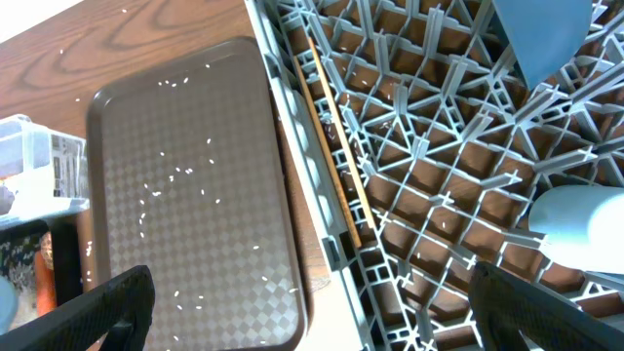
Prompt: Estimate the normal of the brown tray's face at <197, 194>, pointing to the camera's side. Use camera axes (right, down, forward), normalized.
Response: x=-0.26, y=-0.11, z=-0.96

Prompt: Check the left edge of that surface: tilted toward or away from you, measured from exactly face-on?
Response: away

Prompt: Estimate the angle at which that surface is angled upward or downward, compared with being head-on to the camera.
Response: up by 4 degrees

